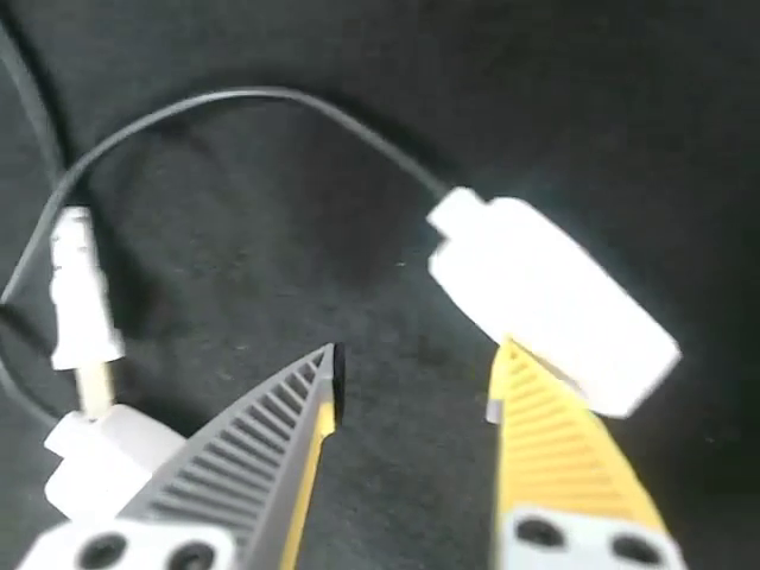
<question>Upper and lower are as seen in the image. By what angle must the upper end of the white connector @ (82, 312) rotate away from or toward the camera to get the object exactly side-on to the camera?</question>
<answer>turn it away from the camera by 1°</answer>
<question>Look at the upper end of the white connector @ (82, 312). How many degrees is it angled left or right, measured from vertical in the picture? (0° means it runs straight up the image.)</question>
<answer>left by 9°</answer>
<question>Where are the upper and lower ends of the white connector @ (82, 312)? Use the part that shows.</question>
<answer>(65, 207) and (99, 417)</answer>
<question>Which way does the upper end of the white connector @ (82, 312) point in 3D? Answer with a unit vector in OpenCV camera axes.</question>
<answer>x=-0.14, y=-0.99, z=-0.05</answer>
